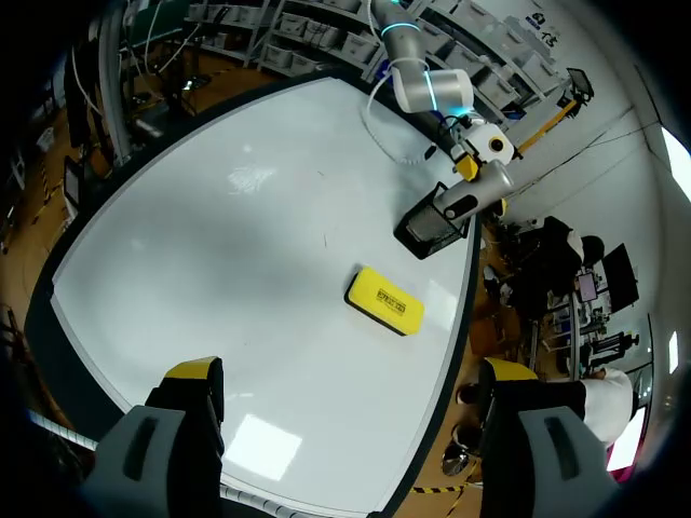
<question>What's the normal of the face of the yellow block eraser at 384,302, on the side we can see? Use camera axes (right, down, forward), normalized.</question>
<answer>(0.31, -0.33, -0.89)</answer>
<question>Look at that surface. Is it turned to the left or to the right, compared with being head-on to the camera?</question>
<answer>Right</answer>
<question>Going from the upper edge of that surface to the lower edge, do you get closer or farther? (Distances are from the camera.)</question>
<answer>Closer</answer>
